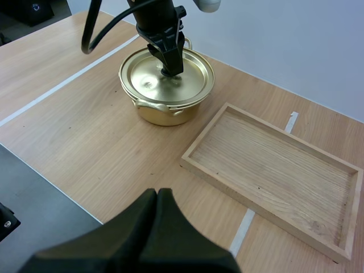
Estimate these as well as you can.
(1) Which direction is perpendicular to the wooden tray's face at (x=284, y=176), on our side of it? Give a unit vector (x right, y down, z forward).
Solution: x=0.06, y=-0.59, z=-0.80
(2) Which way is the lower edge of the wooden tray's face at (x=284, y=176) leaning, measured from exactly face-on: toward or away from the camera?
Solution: toward
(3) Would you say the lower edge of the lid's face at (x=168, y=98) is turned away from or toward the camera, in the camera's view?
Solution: toward
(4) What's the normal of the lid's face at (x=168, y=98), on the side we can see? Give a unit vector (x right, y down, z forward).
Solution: x=0.04, y=-0.59, z=-0.81
